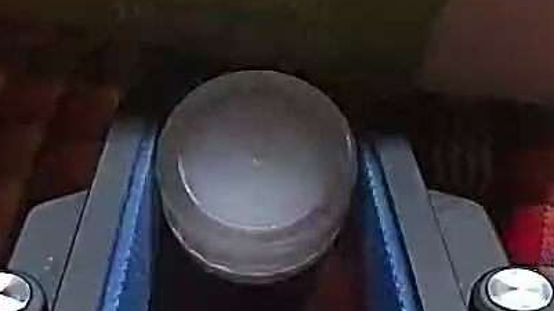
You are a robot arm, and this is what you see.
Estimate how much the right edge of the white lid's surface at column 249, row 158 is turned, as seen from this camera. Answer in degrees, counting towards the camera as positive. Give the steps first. Normal (right, down, forward): (0.04, -0.39, -0.92)
Result: -1
